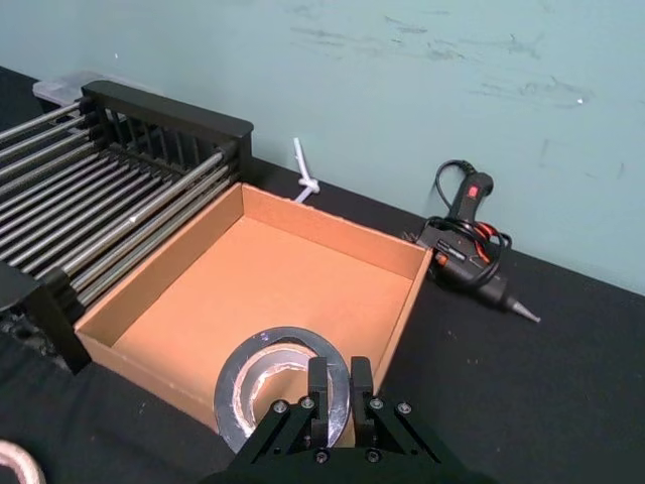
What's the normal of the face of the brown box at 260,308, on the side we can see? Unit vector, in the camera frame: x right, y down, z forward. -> (0.06, -0.73, -0.68)
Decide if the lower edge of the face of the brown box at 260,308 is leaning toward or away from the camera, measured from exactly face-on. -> toward the camera
